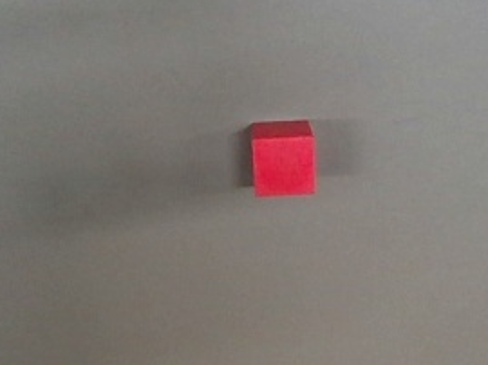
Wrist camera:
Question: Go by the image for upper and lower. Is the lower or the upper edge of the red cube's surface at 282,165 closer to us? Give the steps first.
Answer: Normal (right, down, forward): [0.00, 0.28, -0.96]
Result: upper

